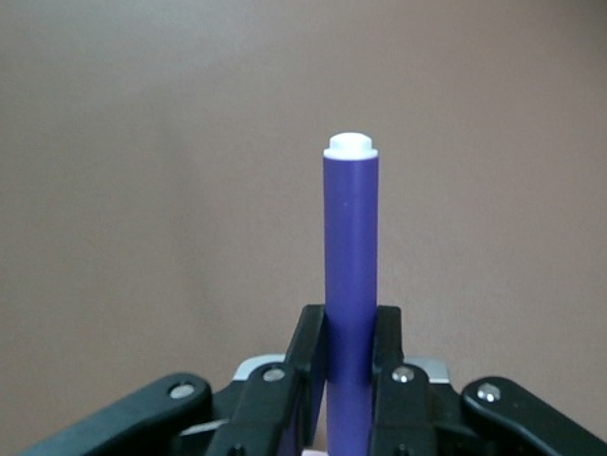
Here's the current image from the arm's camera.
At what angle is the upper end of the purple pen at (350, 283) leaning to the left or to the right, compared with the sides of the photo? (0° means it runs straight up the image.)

0°.

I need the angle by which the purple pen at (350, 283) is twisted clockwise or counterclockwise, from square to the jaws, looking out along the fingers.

2° CW.

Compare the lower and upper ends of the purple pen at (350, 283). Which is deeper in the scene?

Lower.

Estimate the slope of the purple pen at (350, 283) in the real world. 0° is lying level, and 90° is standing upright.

39°.

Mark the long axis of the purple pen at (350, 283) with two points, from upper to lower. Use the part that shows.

(349, 133) and (350, 455)

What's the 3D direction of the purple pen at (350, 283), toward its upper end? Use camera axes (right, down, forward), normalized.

x=-0.02, y=-0.96, z=-0.28

